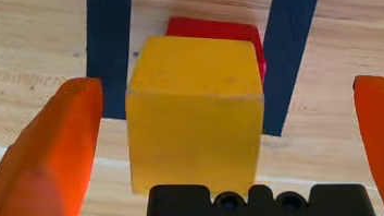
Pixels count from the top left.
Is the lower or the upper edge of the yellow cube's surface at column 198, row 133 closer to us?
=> the upper edge
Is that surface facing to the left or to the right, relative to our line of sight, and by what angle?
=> to the left by 3 degrees
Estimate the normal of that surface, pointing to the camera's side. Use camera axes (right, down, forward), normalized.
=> [-0.05, 0.54, -0.84]
